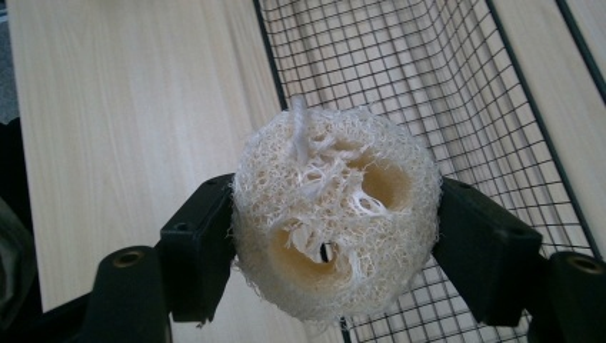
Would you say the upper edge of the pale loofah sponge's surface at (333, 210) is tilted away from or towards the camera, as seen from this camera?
Towards

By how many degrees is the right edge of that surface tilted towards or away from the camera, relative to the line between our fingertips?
Towards by 1 degree

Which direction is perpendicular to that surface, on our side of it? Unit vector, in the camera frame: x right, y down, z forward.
[-0.01, 0.08, -1.00]

